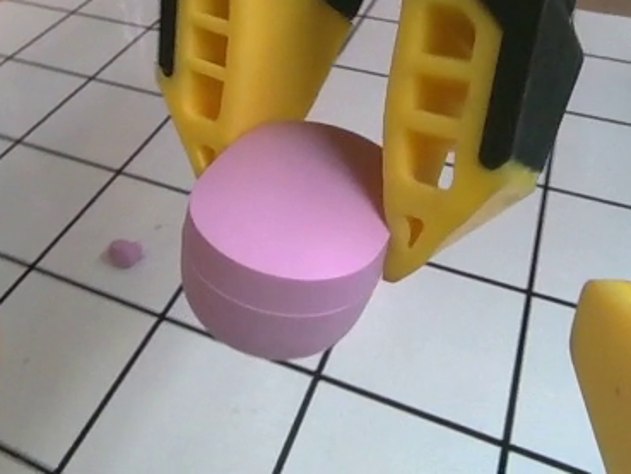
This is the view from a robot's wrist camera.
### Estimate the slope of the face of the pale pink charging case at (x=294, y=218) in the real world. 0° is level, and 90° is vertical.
10°

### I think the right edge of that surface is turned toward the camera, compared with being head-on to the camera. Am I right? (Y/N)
N

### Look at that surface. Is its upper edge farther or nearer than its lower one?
farther

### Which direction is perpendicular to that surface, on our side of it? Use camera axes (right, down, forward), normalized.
[0.15, -0.73, -0.66]

